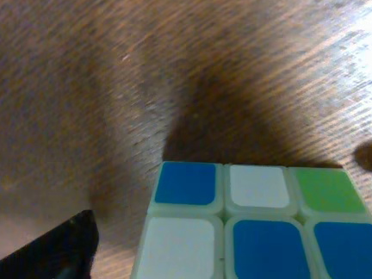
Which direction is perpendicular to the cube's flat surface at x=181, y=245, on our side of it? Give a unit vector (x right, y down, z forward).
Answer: (-0.02, -0.79, -0.61)
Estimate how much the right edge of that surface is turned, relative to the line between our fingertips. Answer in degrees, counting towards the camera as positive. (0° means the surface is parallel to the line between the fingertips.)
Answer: -2
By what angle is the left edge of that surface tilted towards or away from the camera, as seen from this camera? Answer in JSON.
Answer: {"direction": "away", "degrees": 3}
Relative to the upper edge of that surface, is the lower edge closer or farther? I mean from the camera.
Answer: Closer.
